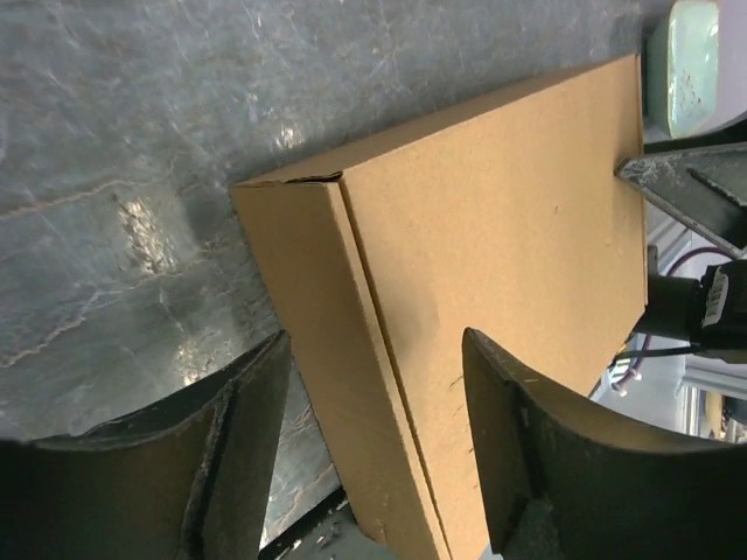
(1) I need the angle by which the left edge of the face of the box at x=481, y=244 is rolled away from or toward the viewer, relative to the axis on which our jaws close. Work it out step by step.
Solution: Normal (right, down, forward): (0.69, 0.11, -0.72)
Line between the fingertips: (1.00, -0.01, -0.02)
Result: Toward by 44°.
